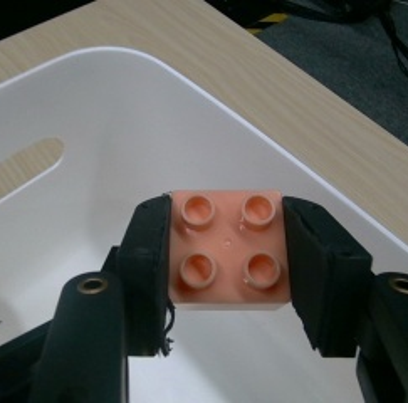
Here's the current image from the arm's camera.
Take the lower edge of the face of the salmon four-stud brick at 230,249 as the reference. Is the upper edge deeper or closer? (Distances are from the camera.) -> Deeper.
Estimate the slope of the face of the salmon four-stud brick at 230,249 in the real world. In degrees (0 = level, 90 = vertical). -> 6 degrees.
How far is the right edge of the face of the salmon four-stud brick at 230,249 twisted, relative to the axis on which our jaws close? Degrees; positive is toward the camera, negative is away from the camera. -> 2
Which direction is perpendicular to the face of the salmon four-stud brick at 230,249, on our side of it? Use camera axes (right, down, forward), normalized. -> x=0.00, y=-0.43, z=-0.90
